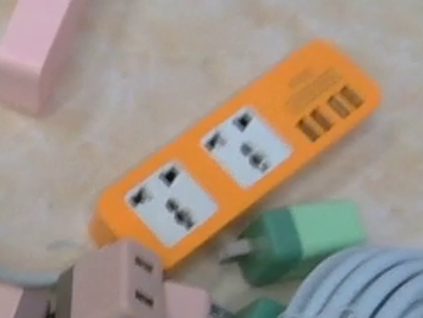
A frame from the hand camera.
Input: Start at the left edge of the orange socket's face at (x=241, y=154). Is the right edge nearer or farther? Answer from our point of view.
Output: Farther
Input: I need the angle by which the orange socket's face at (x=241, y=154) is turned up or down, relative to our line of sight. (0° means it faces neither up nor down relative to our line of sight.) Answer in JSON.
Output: {"direction": "up", "degrees": 30}
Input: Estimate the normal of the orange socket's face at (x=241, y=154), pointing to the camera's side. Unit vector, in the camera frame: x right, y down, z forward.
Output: x=0.24, y=-0.47, z=-0.85
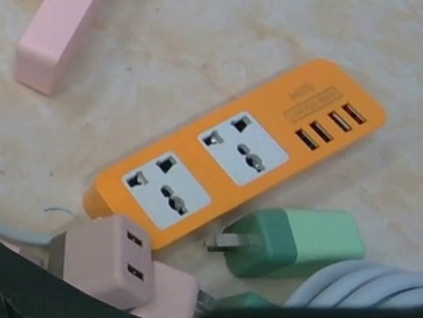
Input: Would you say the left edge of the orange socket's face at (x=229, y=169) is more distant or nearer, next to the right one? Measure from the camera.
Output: Nearer
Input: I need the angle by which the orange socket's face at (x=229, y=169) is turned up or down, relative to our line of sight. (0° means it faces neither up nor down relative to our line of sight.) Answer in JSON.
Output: {"direction": "up", "degrees": 25}
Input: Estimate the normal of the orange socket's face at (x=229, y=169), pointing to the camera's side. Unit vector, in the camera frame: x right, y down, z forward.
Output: x=0.35, y=-0.41, z=-0.84
